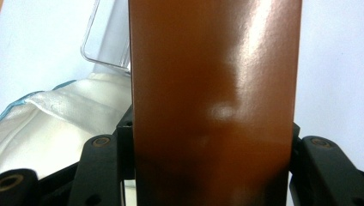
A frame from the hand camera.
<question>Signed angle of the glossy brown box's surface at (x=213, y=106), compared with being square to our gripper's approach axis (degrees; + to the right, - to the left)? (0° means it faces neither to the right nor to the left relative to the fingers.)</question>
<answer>-2</answer>
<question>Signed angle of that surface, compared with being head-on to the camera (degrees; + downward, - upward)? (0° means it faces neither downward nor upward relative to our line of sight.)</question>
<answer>10</answer>
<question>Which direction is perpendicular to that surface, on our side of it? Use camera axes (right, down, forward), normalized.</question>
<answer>(-0.04, 0.16, -0.99)</answer>
